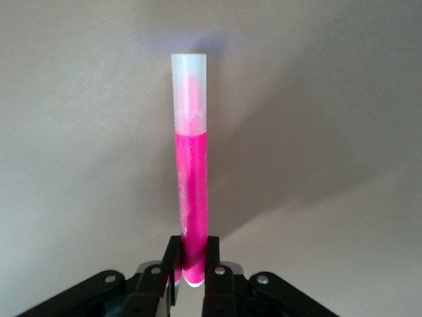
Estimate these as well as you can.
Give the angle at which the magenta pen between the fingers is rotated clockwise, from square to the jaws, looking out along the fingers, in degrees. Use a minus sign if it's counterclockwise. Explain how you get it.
Ends: lower <196, 286>; upper <186, 53>
Axis, upper to lower (right, down, forward): [0.01, 0.95, 0.32]
Fingers: [0.00, -0.11, 0.99]
Result: 0

